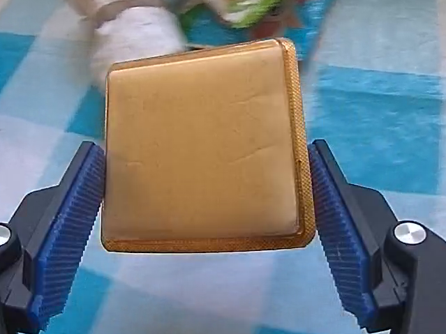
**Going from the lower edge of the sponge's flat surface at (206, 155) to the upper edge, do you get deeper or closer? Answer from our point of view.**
deeper

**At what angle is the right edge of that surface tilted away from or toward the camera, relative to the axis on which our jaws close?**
toward by 16 degrees

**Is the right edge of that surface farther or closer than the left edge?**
closer

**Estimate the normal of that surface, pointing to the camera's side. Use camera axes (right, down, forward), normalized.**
[-0.24, -0.20, -0.95]

